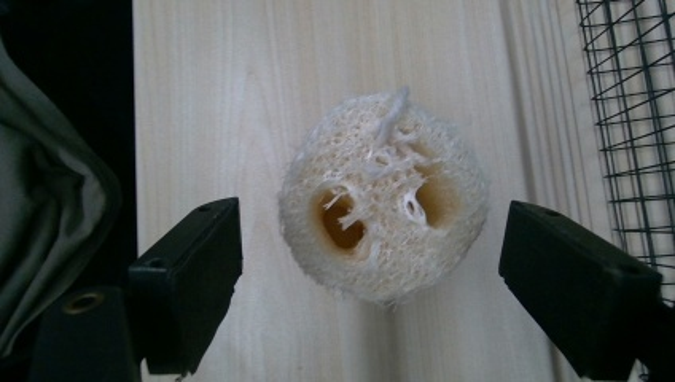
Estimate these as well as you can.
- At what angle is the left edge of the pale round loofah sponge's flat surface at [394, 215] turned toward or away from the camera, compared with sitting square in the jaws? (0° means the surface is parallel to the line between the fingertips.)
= 2° away from the camera.
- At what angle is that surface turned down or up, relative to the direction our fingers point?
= 15° up.
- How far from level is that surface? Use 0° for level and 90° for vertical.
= 10°.
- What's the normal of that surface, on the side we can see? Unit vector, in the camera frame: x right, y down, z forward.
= x=-0.02, y=0.05, z=-1.00
